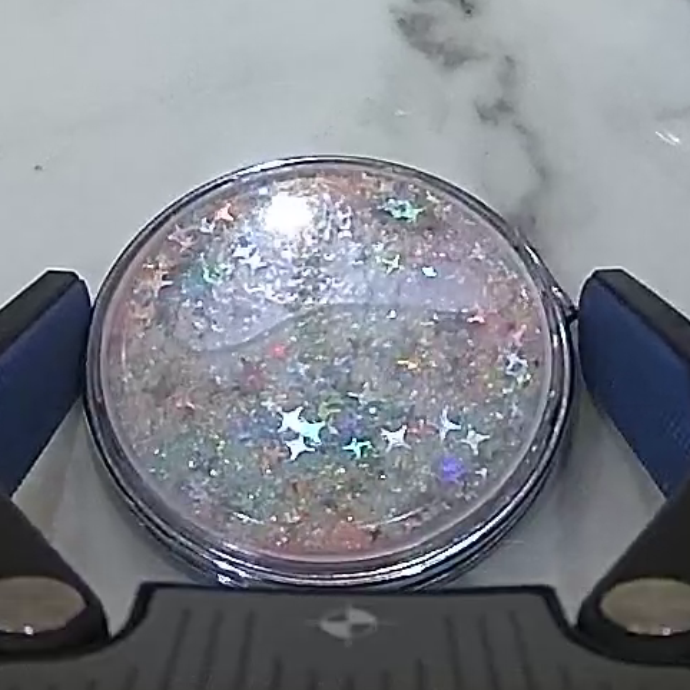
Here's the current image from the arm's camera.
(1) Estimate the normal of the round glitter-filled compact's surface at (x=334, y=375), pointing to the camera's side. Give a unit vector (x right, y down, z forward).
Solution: (0.01, -0.33, -0.94)
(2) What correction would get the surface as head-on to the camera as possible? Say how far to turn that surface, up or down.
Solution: Turn it 18° down.
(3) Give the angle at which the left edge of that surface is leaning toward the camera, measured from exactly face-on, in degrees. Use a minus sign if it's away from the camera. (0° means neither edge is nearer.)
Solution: 0
